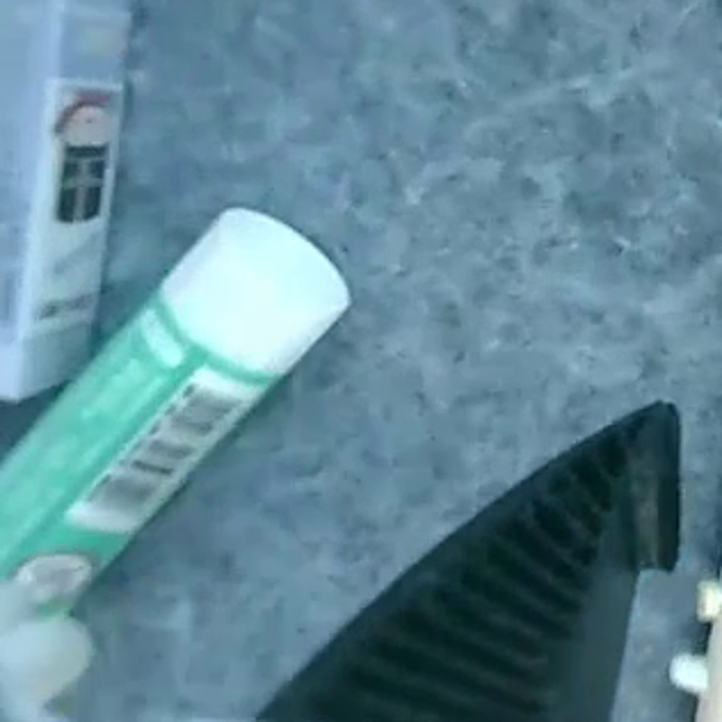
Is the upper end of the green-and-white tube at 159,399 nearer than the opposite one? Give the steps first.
Ends: upper 300,234; lower 1,588
Axis, lower to upper (right, down, forward): (0.58, -0.71, -0.41)
Result: Yes.
